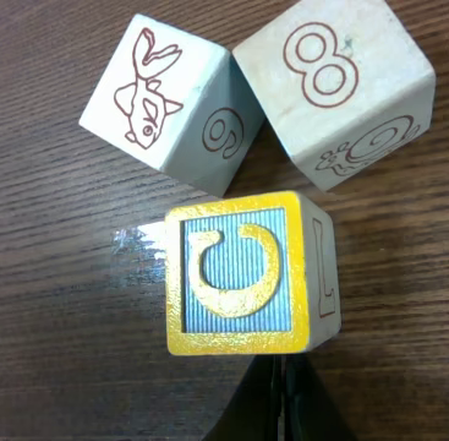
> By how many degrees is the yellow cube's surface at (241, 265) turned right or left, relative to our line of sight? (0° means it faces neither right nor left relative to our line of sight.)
Left by 23 deg
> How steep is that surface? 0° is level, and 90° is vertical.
2 deg
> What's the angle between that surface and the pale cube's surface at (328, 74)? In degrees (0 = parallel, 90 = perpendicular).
2 deg
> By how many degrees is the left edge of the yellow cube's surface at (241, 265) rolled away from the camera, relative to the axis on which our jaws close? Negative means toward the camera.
17
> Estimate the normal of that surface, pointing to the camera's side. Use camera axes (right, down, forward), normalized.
x=-0.43, y=-0.18, z=-0.89
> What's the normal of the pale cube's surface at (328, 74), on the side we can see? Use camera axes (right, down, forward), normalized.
x=-0.44, y=-0.14, z=-0.89
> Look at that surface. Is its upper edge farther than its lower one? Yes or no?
Yes
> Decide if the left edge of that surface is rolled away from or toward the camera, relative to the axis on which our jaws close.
Away from the camera
